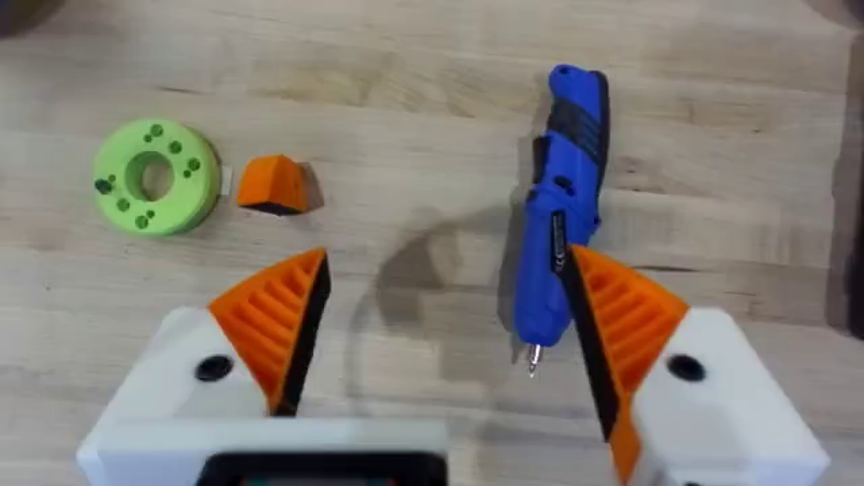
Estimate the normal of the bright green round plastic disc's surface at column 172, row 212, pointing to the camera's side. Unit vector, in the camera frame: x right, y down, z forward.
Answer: x=-0.03, y=-0.02, z=-1.00
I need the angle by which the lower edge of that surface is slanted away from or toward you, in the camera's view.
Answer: Toward by 5 degrees.
